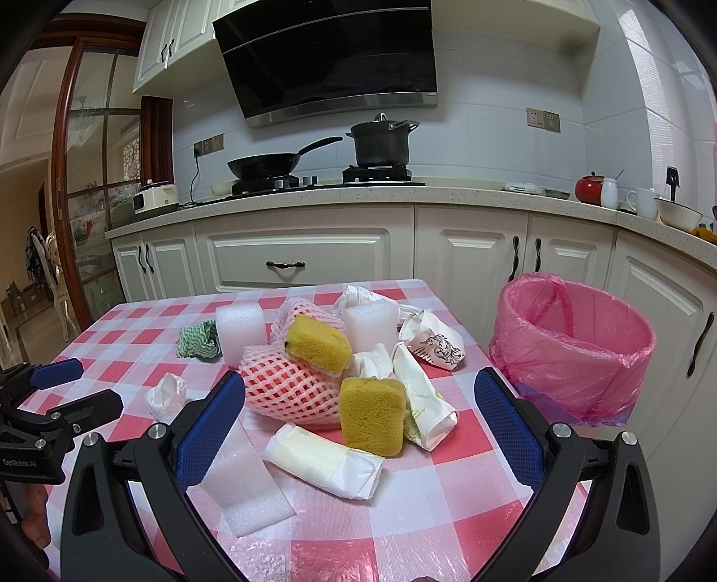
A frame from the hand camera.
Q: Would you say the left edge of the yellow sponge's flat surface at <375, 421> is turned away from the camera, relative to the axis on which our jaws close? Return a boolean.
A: True
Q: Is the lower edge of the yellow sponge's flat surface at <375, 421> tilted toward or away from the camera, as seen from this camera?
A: Away from the camera
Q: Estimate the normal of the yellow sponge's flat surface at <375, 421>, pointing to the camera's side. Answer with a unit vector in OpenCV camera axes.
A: [-0.15, 0.14, -0.98]
